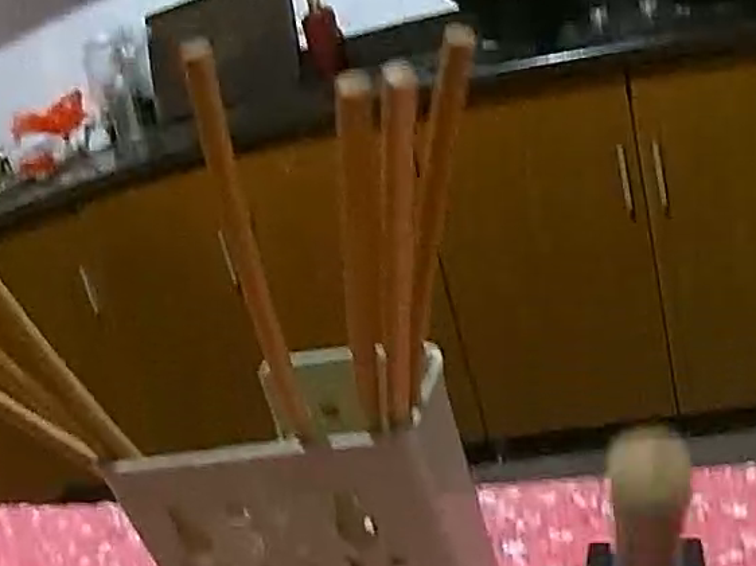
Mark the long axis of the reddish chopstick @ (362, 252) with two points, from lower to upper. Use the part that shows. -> (372, 433) and (361, 71)
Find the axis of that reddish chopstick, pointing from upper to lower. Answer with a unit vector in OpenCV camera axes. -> (0.02, 0.71, 0.71)
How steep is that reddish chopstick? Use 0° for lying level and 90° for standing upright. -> 60 degrees
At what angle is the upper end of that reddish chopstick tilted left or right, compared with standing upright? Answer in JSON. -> {"direction": "right", "degrees": 11}
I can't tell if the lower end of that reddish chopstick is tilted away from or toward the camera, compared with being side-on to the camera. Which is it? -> away
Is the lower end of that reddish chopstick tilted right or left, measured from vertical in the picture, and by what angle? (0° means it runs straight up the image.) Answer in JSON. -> {"direction": "right", "degrees": 2}
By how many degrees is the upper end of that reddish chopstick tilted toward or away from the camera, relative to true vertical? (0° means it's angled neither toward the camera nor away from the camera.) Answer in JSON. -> {"direction": "toward", "degrees": 28}
